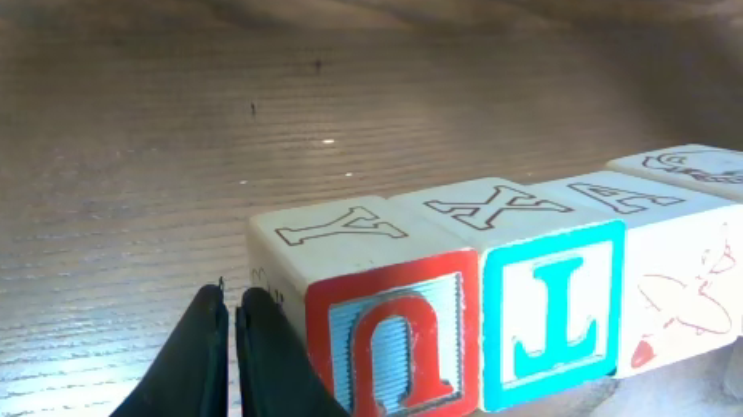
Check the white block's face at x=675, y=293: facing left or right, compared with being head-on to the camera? Right
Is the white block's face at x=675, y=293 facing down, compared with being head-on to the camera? Yes
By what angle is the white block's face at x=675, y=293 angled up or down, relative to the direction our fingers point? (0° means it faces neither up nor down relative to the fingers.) Up by 17 deg
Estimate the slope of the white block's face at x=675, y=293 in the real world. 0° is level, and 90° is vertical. 15 deg
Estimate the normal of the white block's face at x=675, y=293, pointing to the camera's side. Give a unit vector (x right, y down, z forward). (0.50, 0.28, -0.82)
